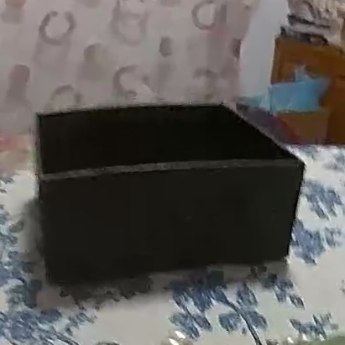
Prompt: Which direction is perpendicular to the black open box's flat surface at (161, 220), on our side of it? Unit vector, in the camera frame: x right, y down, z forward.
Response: [0.24, 0.37, -0.90]

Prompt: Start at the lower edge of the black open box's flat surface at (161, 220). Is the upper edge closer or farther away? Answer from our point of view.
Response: Closer.

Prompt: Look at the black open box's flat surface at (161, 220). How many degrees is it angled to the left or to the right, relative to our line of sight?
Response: To the right by 15°.

